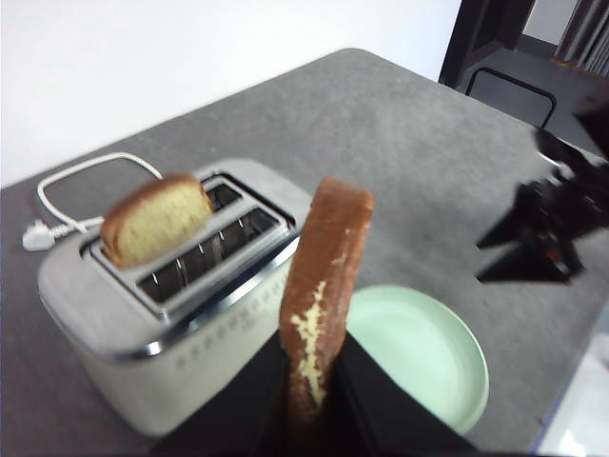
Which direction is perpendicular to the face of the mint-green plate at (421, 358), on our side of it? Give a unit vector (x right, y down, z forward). [0.03, -0.69, -0.72]
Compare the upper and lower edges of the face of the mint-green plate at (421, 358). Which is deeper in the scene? The upper edge.
